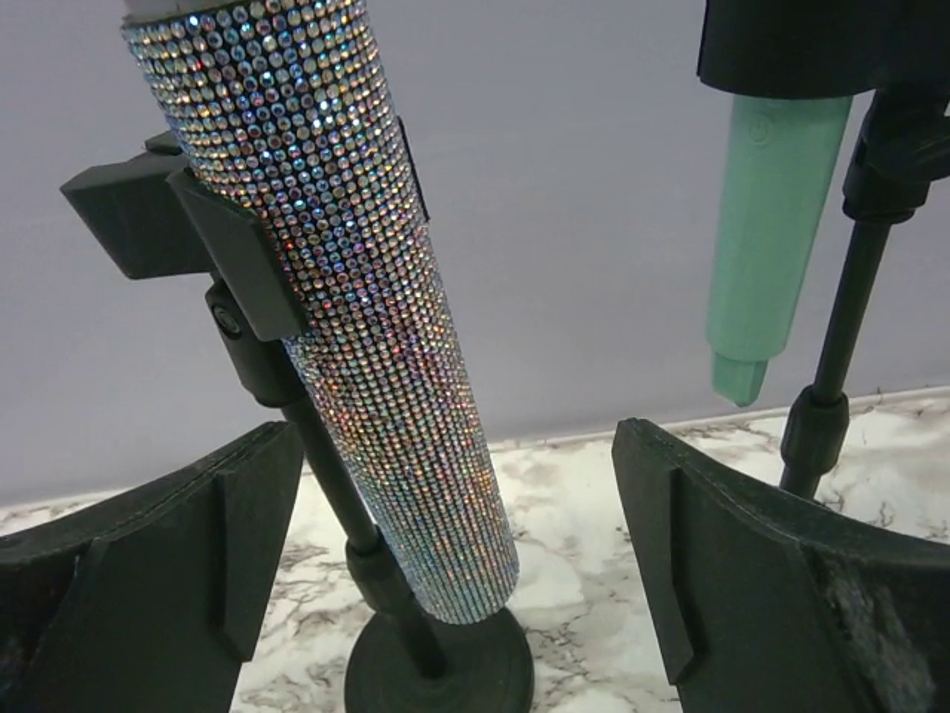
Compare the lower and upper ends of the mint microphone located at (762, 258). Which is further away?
lower
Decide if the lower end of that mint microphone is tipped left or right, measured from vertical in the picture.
left
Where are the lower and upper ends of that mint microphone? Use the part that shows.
(732, 404) and (794, 96)
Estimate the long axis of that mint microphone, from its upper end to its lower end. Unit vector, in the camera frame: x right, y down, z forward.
(0.15, 0.75, 0.65)
